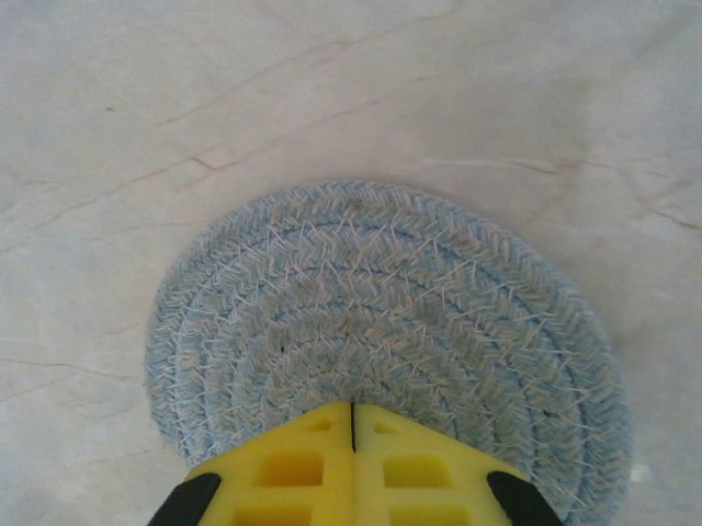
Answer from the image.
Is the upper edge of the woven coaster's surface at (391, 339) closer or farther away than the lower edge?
closer
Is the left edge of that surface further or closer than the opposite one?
further
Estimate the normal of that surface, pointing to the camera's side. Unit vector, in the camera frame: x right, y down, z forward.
(-0.28, 0.22, -0.93)
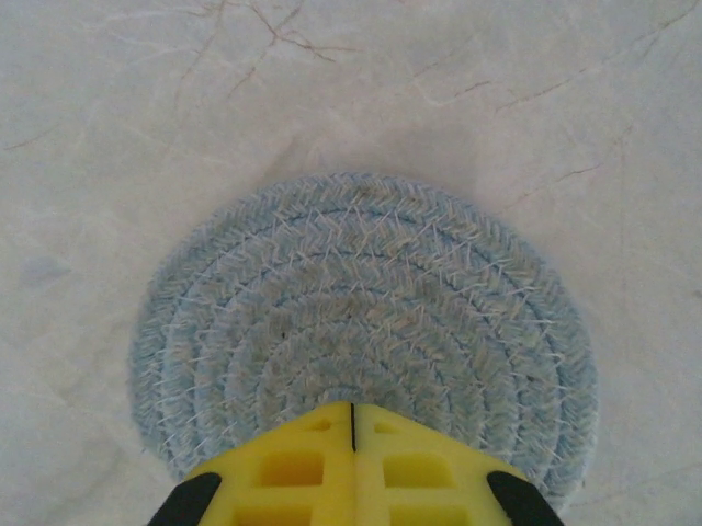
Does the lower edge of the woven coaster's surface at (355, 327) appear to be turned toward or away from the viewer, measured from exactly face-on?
away from the viewer
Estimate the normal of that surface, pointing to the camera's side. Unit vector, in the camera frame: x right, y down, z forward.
(-0.12, 0.19, -0.97)
